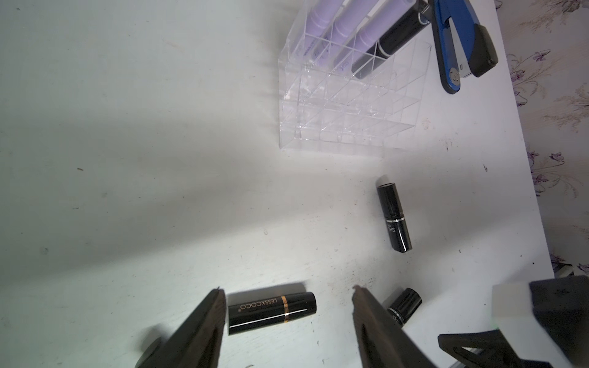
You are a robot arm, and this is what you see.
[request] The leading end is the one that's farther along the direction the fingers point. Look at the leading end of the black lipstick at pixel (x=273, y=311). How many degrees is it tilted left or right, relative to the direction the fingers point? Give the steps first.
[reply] Ends: right (x=315, y=301); left (x=228, y=321)
Axis, left to right (right, down, forward): [0.91, 0.01, 0.41]
Fingers: [-0.02, -0.46, 0.89]
Result: 70° right
